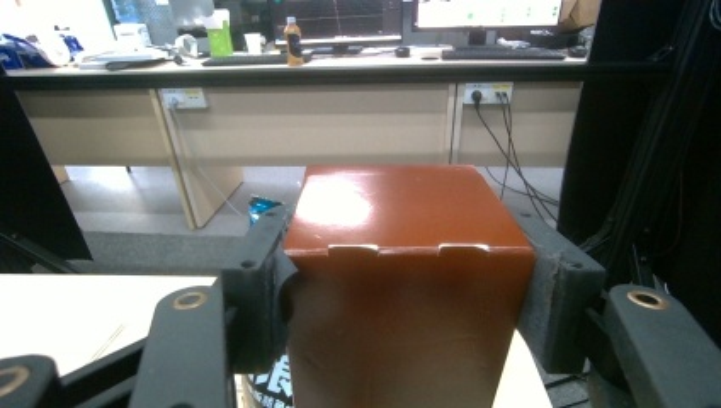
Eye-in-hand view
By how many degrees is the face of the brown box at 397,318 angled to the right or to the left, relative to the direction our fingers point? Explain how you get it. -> Normal (right, down, forward): (0.03, 0.46, -0.89)
Fingers: (-0.01, -0.30, 0.95)
Result: 2 deg right
